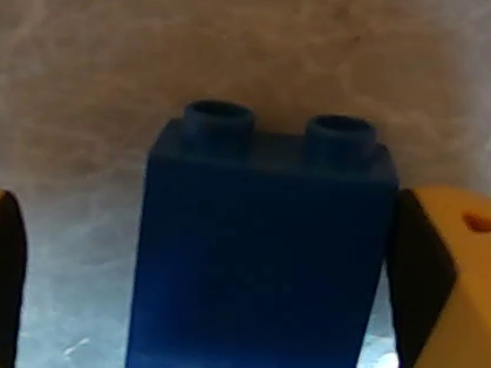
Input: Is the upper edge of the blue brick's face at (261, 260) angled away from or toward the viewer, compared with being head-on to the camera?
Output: Toward
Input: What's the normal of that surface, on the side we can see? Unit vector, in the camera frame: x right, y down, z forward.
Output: x=-0.01, y=0.38, z=-0.93
